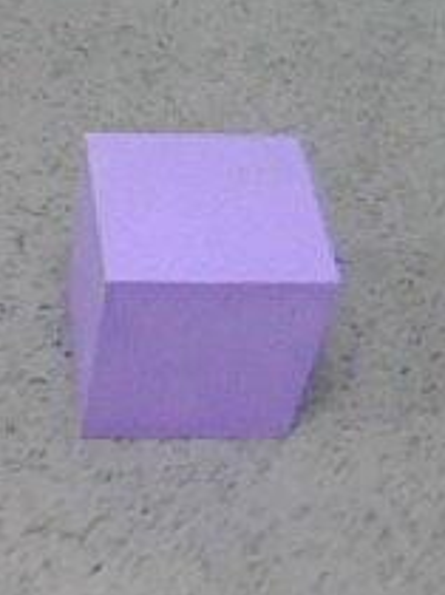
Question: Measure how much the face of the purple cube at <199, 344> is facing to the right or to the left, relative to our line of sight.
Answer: right by 6°

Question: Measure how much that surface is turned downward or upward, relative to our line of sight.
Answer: down by 47°

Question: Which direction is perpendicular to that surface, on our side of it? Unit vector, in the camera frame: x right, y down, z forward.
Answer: (0.09, 0.70, -0.71)

